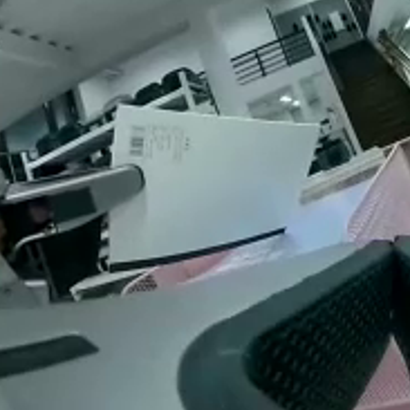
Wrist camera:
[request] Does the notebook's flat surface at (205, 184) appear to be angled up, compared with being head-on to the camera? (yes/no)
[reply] no
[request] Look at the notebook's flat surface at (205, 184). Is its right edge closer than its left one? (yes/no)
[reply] no
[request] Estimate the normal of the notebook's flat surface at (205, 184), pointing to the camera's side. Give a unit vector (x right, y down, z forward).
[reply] [0.33, 0.28, -0.90]
